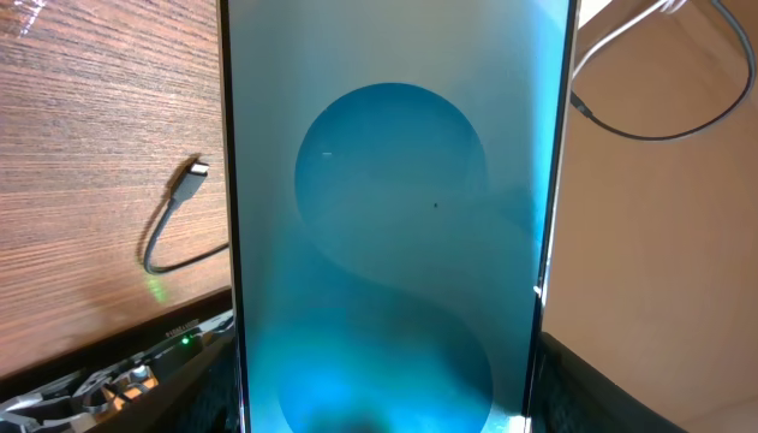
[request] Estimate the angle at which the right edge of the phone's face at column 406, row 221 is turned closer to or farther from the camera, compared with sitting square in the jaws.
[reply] 2° closer to the camera
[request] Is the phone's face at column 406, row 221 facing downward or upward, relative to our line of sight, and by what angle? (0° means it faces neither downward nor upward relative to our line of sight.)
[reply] 12° downward
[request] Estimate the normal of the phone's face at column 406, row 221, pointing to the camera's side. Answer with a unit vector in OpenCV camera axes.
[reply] (-0.05, 0.20, -0.98)
